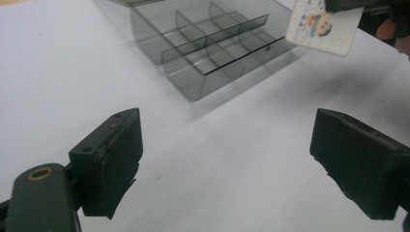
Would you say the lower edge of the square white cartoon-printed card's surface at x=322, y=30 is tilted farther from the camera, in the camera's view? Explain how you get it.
Normal (right, down, forward): x=-0.22, y=-0.07, z=-0.97
Result: No
